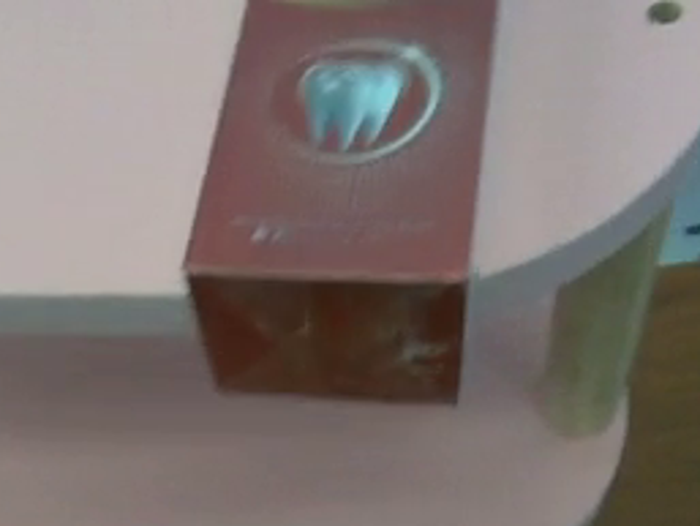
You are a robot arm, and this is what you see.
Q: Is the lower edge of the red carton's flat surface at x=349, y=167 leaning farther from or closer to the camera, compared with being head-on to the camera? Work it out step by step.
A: Normal (right, down, forward): x=-0.07, y=-0.67, z=-0.74
Result: Closer
